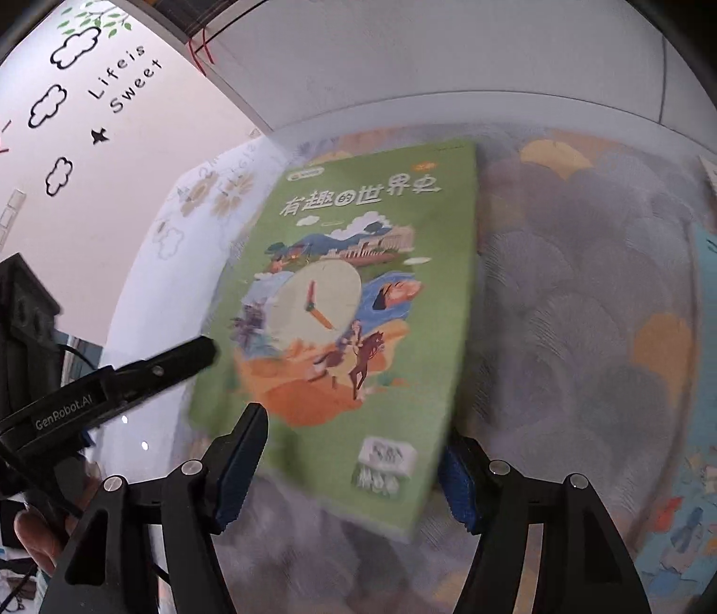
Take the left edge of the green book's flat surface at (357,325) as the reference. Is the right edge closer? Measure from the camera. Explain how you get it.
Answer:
Normal (right, down, forward): [-0.41, -0.47, -0.78]
Result: yes
